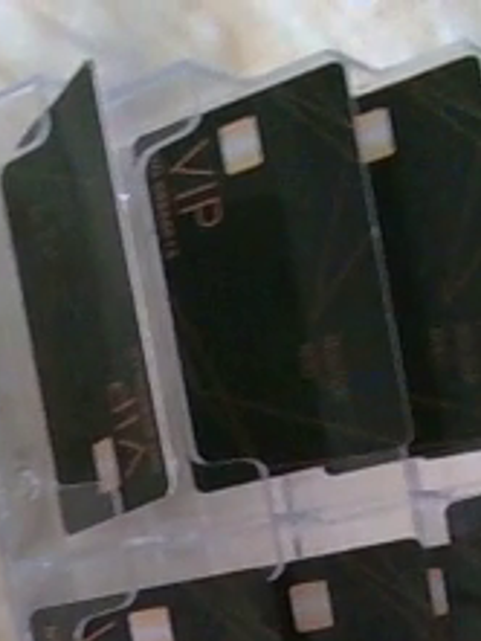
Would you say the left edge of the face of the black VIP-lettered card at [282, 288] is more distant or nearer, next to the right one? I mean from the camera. More distant
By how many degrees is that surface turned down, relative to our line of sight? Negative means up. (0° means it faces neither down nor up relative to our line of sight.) -12
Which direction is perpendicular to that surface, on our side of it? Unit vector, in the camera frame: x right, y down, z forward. x=-0.34, y=-0.17, z=-0.92
